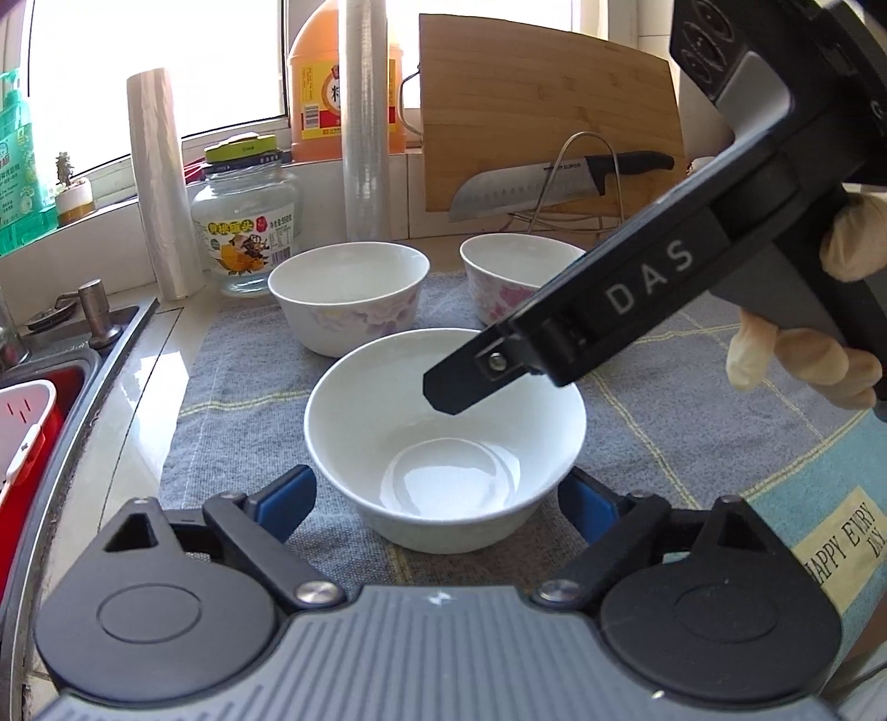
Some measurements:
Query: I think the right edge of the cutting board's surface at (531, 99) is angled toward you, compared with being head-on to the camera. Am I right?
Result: No.
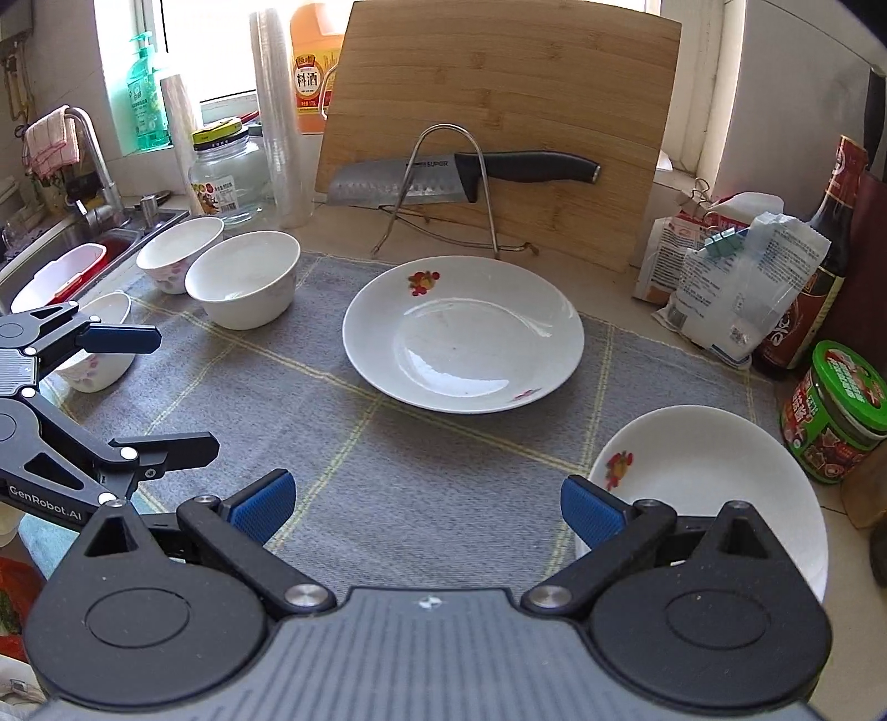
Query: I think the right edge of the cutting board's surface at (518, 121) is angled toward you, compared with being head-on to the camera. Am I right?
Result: Yes.
